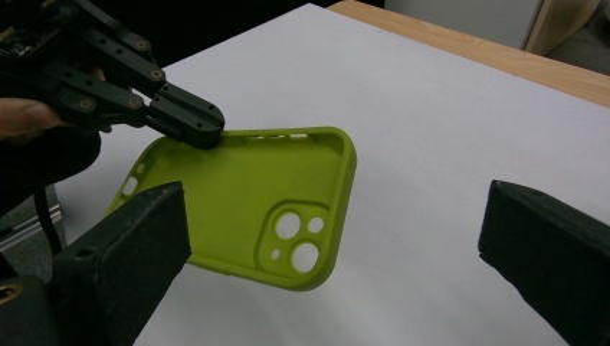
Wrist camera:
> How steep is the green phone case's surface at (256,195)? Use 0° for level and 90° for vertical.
19°
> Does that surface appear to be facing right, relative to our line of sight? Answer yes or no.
no
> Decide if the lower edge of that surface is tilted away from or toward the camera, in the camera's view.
toward
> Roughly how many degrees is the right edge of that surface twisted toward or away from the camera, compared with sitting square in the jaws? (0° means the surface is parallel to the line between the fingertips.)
25° toward
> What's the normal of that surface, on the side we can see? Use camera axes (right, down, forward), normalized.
(-0.42, -0.48, -0.77)
